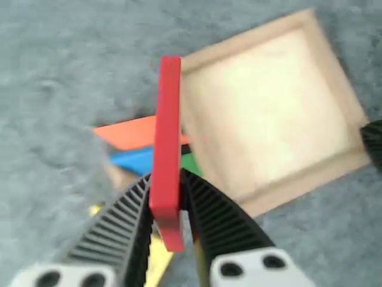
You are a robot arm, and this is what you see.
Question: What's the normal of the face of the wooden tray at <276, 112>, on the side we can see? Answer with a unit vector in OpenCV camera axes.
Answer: x=0.01, y=-0.04, z=-1.00

